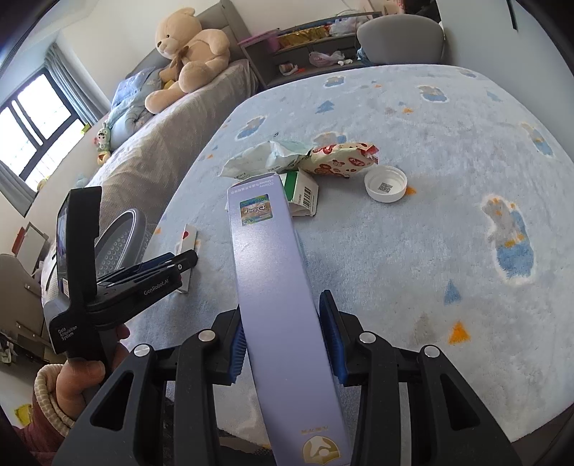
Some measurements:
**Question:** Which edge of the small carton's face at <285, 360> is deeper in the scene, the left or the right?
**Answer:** left

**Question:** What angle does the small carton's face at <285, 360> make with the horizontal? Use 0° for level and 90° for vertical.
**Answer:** 14°

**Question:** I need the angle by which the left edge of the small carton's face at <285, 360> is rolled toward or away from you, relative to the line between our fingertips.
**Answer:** 8° away

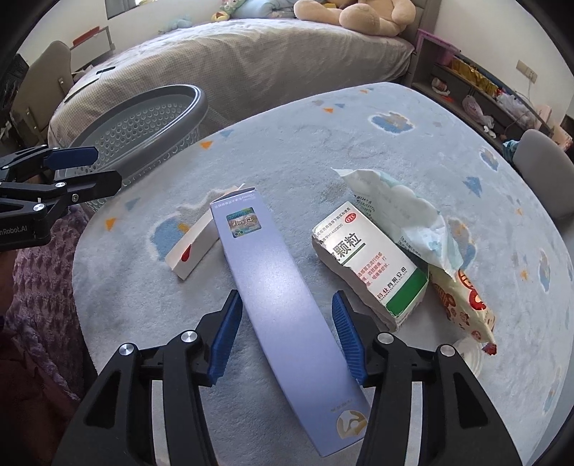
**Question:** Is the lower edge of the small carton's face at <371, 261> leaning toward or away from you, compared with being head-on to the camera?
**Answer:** toward

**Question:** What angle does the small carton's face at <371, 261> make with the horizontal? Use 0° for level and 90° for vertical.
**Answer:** 8°

